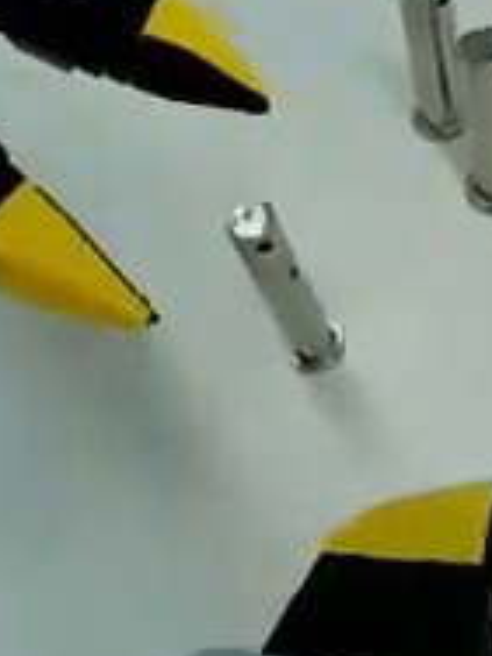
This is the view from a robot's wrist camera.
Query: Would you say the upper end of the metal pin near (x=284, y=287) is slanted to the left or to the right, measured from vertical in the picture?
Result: left
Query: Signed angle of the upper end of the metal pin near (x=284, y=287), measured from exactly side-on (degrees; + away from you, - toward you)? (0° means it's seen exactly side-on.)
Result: -48
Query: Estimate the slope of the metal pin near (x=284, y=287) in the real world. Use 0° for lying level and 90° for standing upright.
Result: 88°
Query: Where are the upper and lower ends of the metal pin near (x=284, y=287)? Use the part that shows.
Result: (x=241, y=204) and (x=329, y=368)
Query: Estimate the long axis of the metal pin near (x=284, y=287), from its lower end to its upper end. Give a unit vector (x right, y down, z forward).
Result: x=-0.37, y=-0.56, z=-0.75
